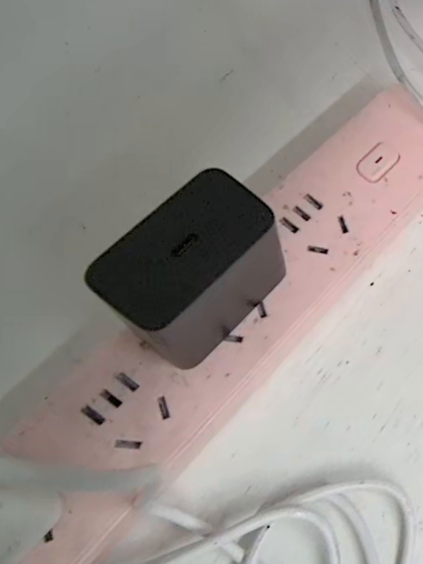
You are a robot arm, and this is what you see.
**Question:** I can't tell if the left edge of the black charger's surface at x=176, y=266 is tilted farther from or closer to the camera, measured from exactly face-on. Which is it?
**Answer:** Farther.

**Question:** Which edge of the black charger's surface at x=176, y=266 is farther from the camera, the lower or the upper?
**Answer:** Upper.

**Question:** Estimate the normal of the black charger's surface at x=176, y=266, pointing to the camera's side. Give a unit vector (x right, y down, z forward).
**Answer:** [-0.15, -0.30, -0.94]

